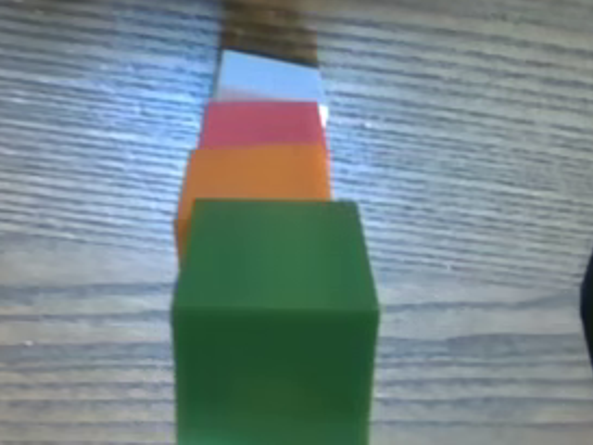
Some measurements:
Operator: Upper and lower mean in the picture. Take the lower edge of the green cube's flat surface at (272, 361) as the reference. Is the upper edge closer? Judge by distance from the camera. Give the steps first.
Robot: Normal (right, down, forward): [0.01, 0.47, -0.88]
Result: Yes.
